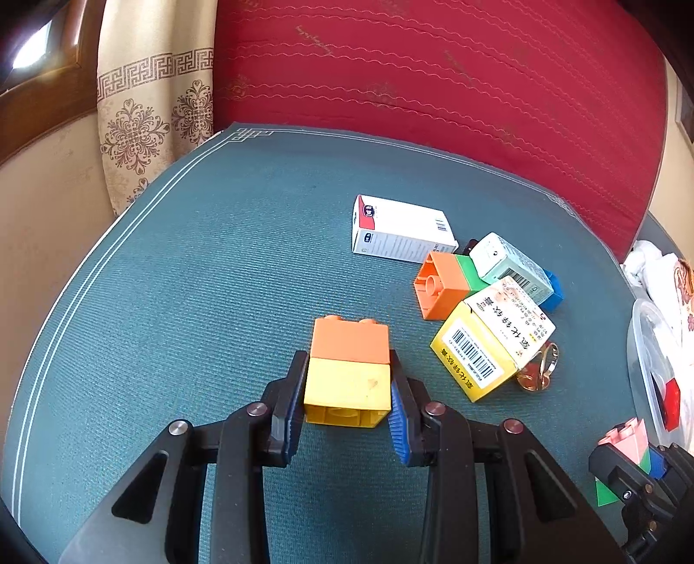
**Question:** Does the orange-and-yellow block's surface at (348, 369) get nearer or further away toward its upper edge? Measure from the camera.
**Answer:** Further away

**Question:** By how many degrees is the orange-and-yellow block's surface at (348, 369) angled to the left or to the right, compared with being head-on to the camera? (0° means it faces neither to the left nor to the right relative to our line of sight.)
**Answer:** Right by 5 degrees

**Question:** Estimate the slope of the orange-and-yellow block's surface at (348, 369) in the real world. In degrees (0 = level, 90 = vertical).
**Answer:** 5 degrees

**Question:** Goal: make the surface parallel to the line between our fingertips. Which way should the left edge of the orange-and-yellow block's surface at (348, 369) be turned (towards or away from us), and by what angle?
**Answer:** Turn it away from us by 3 degrees

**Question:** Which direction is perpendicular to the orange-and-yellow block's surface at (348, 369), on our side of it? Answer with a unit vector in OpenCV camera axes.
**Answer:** [0.08, -0.65, -0.75]

